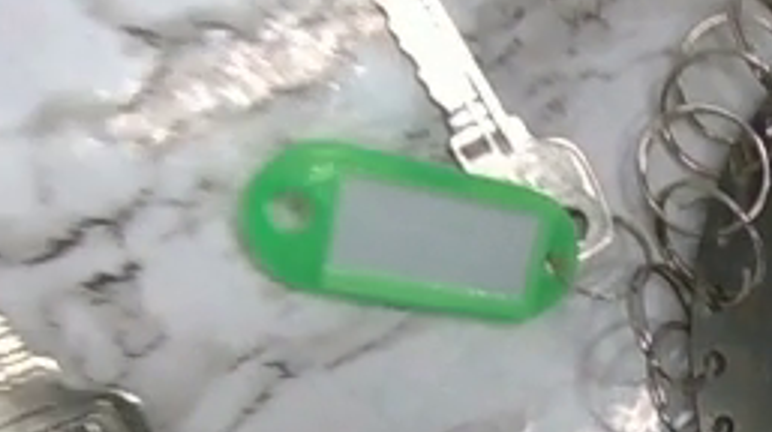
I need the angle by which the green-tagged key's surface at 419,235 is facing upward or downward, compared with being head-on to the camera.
9° down
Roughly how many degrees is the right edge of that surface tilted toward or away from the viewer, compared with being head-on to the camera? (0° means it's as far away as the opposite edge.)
11° away
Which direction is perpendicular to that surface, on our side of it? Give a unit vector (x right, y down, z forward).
x=0.17, y=0.14, z=-0.98
